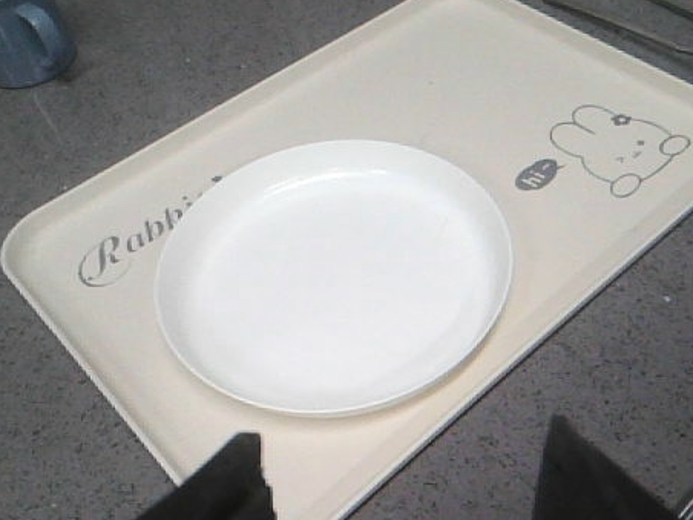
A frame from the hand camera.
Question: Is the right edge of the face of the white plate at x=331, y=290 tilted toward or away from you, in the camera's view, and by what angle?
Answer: 11 degrees toward

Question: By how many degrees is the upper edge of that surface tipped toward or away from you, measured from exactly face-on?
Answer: 39 degrees away

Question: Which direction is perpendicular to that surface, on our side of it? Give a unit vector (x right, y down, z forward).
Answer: [-0.13, -0.65, -0.75]

